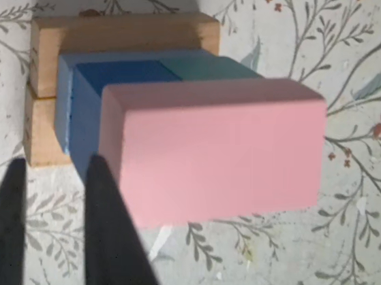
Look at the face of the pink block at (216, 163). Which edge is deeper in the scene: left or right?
Right.
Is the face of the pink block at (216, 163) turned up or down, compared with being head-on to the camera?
Down.
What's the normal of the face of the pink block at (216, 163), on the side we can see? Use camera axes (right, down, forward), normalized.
(0.47, 0.43, -0.77)
